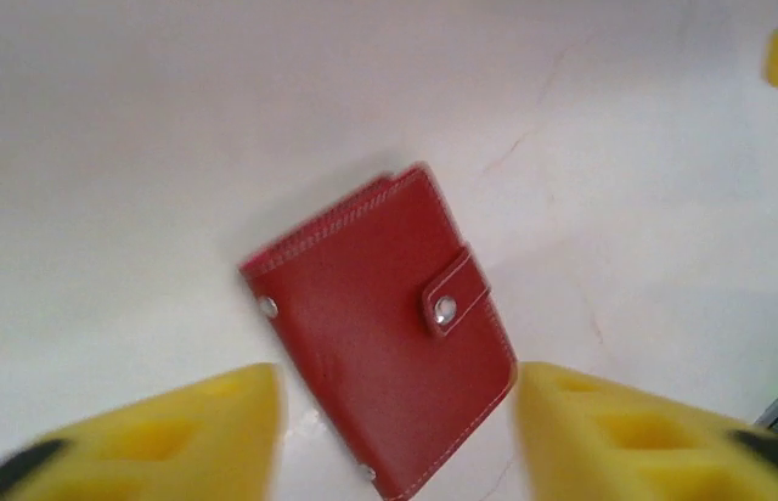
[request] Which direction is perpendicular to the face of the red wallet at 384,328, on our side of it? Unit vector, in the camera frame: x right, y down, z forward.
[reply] (0.46, 0.03, -0.89)
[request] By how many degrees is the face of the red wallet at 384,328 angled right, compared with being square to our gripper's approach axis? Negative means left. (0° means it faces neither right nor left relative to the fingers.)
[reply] 32
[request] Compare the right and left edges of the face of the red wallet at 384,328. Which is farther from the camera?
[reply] right
